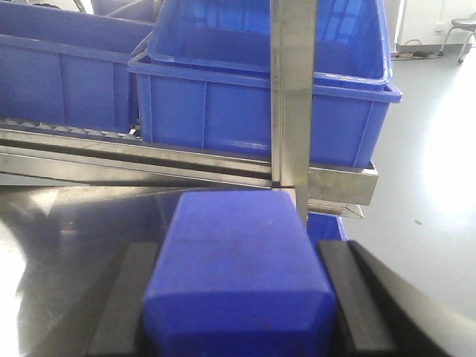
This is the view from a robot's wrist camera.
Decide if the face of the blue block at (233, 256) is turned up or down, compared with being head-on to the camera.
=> Up.
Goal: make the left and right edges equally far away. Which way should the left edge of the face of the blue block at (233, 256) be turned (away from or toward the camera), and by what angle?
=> Turn it 3 degrees toward the camera.
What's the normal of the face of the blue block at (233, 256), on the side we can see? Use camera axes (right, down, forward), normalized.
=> [-0.03, -0.92, -0.39]
